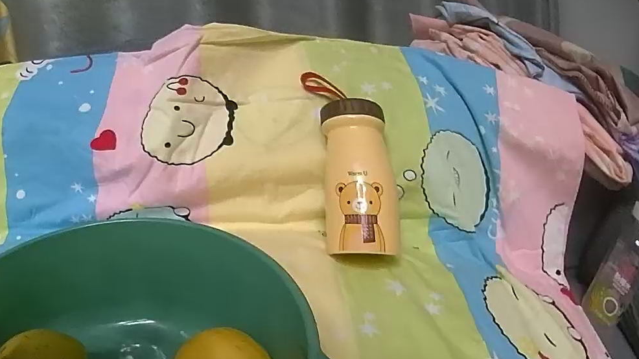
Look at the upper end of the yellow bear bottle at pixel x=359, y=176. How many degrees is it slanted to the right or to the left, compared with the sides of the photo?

6 degrees left.

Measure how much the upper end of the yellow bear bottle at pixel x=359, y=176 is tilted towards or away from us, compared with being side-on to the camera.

22 degrees away.

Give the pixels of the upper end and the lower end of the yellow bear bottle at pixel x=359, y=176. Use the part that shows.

x=348, y=98 and x=365, y=254

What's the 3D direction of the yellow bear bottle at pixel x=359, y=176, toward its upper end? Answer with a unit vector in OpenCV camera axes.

x=-0.04, y=-0.93, z=0.35

